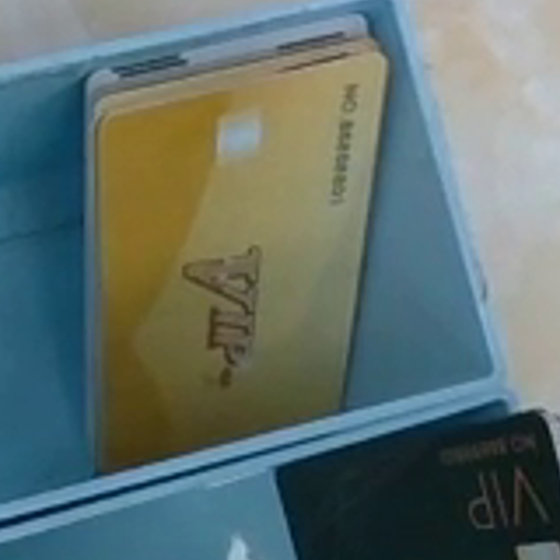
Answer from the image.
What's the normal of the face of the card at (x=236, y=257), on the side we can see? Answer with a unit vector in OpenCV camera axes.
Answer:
(0.44, 0.56, -0.70)
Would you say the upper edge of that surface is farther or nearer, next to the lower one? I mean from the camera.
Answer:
nearer
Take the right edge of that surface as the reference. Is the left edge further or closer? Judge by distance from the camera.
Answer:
closer
